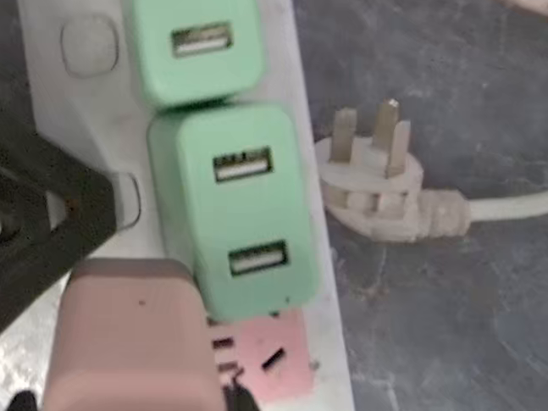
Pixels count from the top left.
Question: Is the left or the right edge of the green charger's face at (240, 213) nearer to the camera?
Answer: Left.

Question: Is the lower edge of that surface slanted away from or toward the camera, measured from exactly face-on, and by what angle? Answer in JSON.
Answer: {"direction": "away", "degrees": 10}

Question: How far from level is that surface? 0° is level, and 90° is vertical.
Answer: 1 degree.

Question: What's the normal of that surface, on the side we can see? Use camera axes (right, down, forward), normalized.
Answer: [0.31, 0.15, -0.94]

